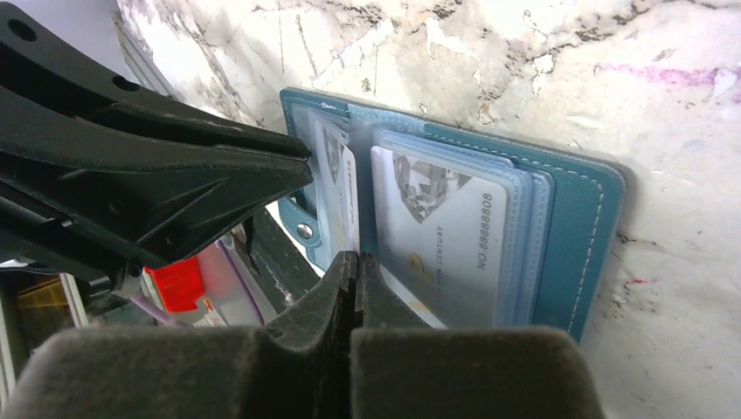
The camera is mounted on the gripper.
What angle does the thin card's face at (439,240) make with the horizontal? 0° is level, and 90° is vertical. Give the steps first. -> Normal (right, down, forward): x=-0.76, y=0.33, z=-0.57
Up: x=-0.77, y=0.35, z=-0.53
Result: 3°.
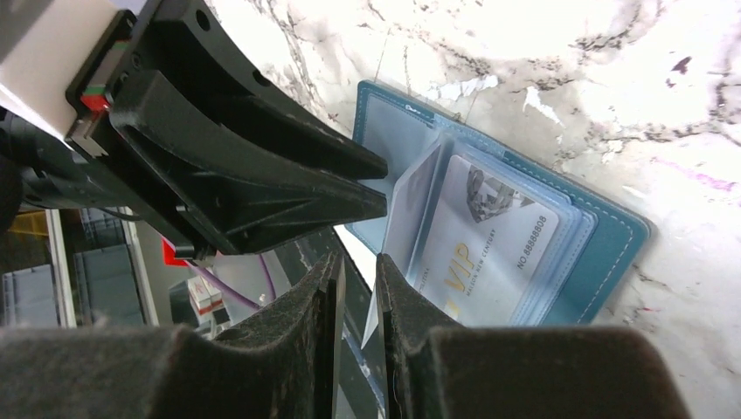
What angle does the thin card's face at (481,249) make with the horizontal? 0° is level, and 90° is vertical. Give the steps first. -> Normal (right, down, forward): x=-0.80, y=0.22, z=-0.56
Up: x=-0.82, y=0.20, z=-0.54
Result: 2°.
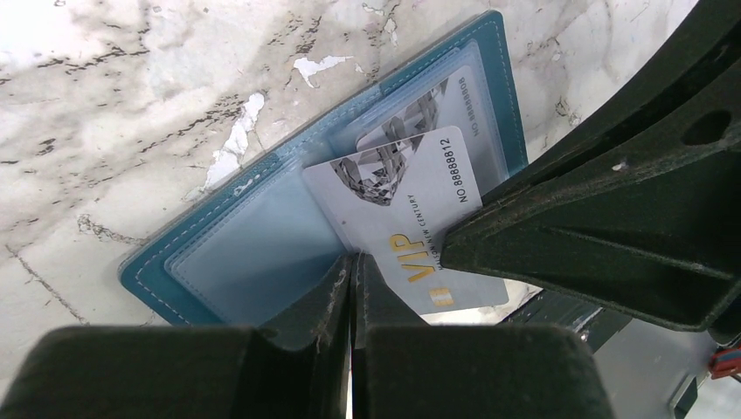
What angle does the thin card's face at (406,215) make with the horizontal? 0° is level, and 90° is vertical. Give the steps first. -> Normal (right, down, forward): x=-0.14, y=0.53, z=-0.83
Up: x=0.53, y=0.30, z=-0.79
Result: 42°.
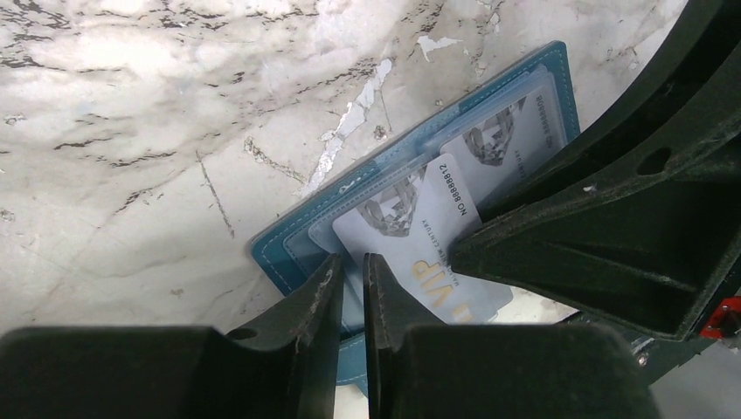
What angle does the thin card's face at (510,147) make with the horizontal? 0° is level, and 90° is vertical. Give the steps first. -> Normal (right, down, forward): x=0.39, y=0.18, z=-0.90
Up: x=0.43, y=0.28, z=-0.86
Result: 7°.
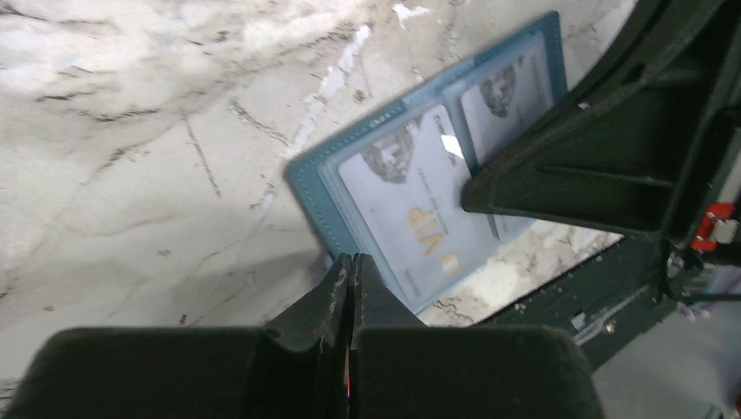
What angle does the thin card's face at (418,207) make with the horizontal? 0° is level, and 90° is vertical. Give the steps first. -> Normal (right, down, forward): x=0.47, y=0.26, z=-0.84
Up: x=0.49, y=0.26, z=-0.83
Result: 2°.
